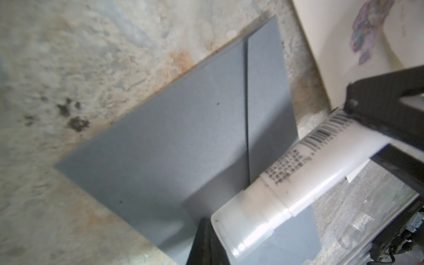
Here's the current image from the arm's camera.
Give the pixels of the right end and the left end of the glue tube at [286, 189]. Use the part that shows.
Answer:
[362, 121] and [223, 246]
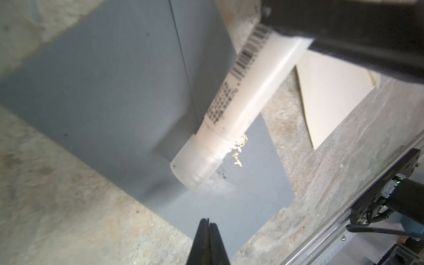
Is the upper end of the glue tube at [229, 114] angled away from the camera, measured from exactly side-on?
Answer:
No
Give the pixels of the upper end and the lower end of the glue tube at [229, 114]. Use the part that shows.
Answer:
[288, 23] and [185, 185]
